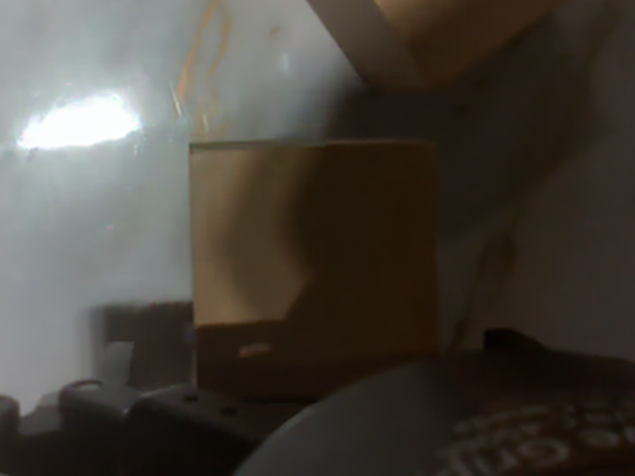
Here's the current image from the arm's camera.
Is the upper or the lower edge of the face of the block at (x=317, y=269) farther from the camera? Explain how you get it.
Normal (right, down, forward): (0.16, 0.13, -0.98)
Result: the lower edge

